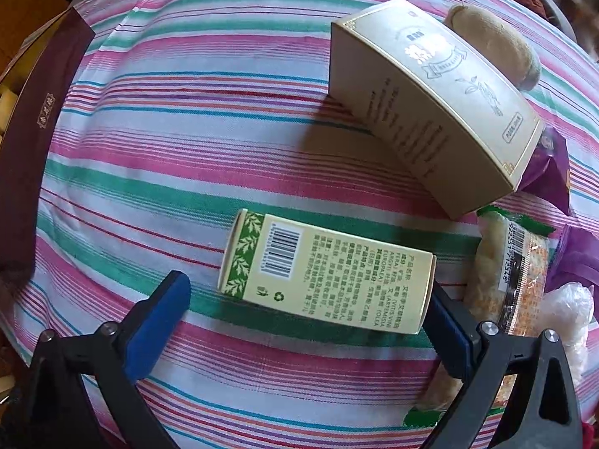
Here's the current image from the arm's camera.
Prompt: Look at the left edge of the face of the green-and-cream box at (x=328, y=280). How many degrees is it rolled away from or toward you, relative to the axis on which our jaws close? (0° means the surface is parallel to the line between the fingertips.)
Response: away by 1°

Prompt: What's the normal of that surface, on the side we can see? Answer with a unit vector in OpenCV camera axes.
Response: (0.00, -0.18, -0.98)

